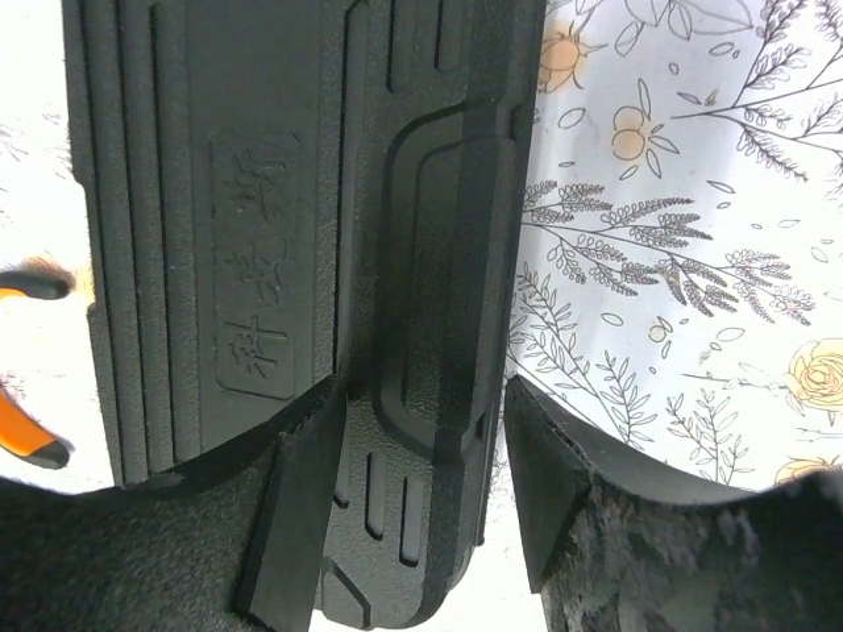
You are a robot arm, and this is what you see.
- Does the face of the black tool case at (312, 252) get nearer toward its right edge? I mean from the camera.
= Yes
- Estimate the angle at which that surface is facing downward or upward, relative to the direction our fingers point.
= 36 degrees up
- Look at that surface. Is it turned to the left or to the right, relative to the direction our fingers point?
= Left
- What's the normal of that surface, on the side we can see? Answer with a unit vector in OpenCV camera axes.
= x=-0.30, y=0.22, z=-0.93
